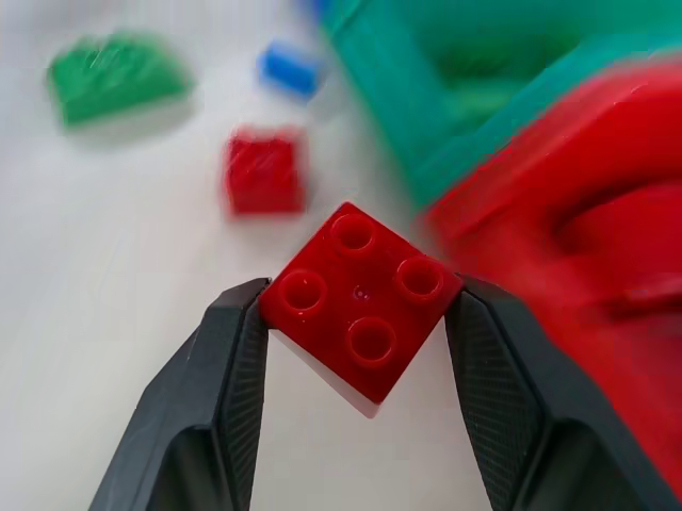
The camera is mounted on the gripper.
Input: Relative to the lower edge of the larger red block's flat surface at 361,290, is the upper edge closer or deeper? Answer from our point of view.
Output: deeper
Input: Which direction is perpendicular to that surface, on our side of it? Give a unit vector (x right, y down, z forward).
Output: x=-0.03, y=-0.31, z=-0.95
